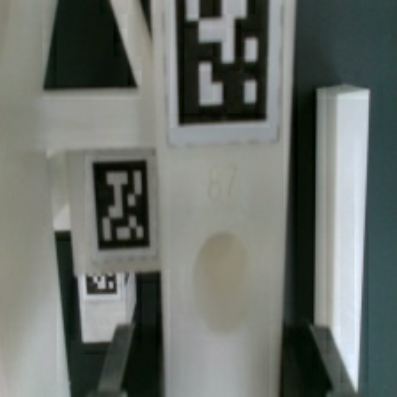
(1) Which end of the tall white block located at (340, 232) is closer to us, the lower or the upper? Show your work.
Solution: Ends: lower (340, 383); upper (341, 86)
Axis, upper to lower (right, down, forward): x=0.12, y=0.96, z=0.24
Result: Upper
